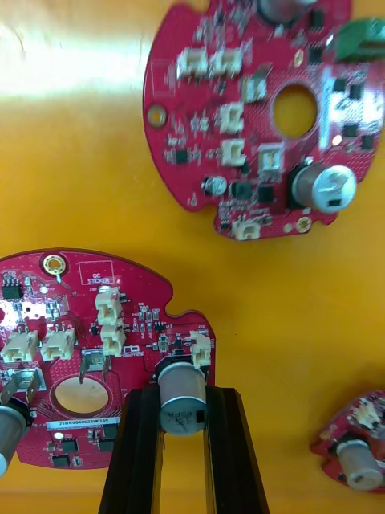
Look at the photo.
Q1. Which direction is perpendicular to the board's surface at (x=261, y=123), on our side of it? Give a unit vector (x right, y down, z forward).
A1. [0.22, 0.29, -0.93]

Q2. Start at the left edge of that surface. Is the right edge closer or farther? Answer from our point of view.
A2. farther

